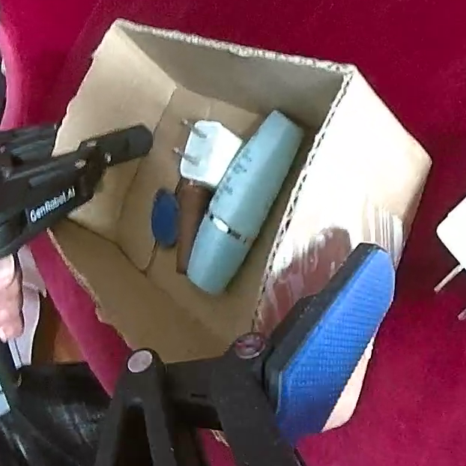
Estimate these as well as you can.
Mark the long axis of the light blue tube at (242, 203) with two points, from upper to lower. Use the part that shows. (288, 118) and (204, 290)
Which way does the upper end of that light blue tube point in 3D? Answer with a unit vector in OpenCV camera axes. x=0.47, y=-0.86, z=-0.20
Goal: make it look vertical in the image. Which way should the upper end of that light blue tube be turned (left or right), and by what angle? turn it 26 degrees left
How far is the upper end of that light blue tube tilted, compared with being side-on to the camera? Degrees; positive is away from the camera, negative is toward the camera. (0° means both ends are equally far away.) -8
